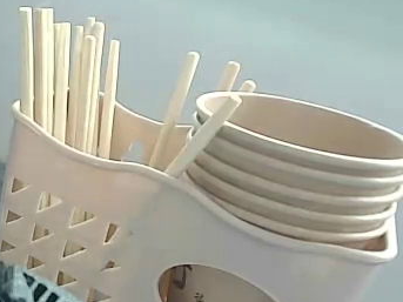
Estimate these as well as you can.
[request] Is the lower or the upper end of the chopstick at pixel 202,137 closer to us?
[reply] Upper
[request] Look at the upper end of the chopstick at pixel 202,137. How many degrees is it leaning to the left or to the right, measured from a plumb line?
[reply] Right by 18 degrees
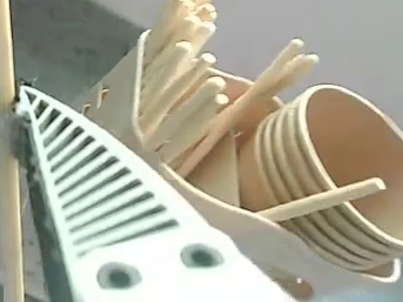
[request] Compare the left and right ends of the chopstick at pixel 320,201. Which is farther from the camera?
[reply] Left
